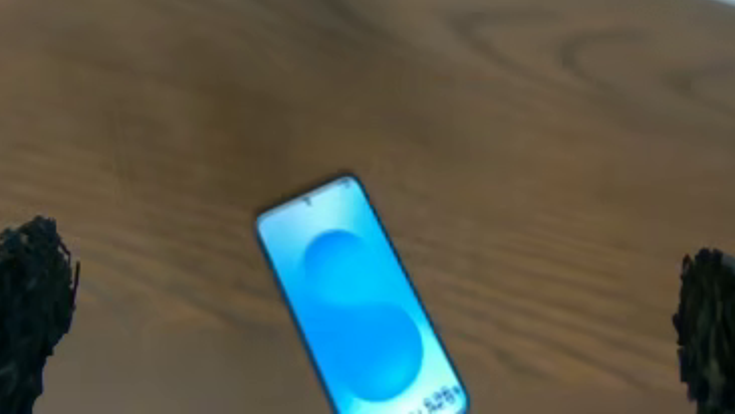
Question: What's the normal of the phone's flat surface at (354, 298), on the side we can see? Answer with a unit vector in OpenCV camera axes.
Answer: (0.23, -0.22, -0.95)

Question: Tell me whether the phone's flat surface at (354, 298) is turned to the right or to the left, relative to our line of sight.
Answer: Right

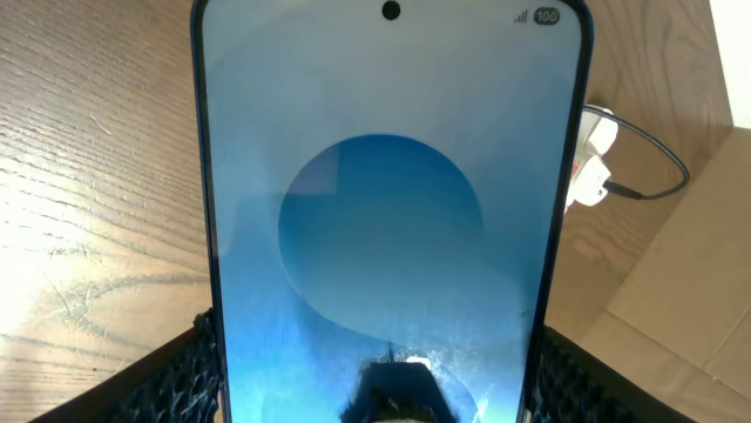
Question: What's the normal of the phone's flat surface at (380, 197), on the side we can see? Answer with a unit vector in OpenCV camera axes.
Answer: (-0.02, 0.27, -0.96)

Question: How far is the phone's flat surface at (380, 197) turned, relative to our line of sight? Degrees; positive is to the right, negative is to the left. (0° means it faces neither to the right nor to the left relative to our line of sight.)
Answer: 0

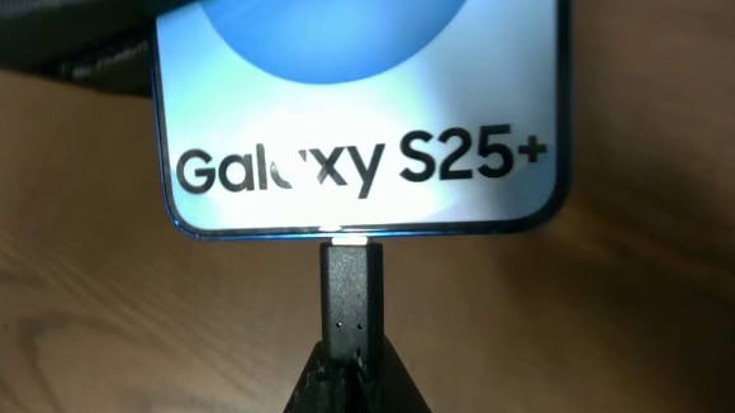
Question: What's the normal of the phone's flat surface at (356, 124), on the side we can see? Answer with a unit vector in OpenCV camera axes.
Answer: (-0.11, 0.10, -0.99)

